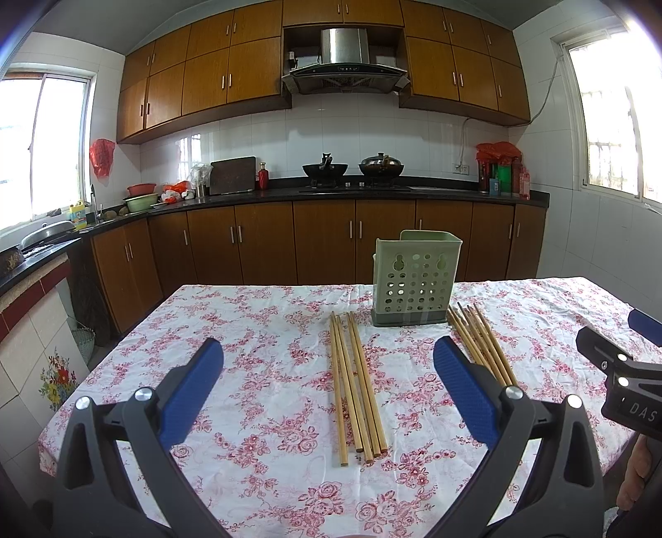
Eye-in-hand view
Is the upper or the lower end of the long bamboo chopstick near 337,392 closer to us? Lower
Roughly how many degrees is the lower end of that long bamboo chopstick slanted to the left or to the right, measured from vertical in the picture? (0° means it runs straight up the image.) 5° right
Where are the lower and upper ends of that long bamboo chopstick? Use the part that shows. 344,466 and 331,317
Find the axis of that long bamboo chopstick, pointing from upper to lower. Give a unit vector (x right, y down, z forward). (0.05, 0.35, -0.93)
